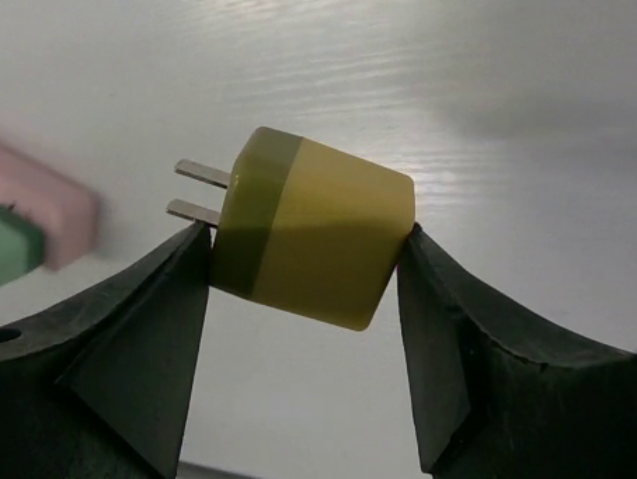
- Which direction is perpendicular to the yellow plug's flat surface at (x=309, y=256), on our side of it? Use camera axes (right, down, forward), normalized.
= (-0.12, 0.47, -0.87)
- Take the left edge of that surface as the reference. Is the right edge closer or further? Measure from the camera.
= closer
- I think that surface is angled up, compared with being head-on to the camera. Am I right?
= nope
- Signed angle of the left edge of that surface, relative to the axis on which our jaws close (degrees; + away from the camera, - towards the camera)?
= 6
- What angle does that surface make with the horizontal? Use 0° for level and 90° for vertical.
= 18 degrees
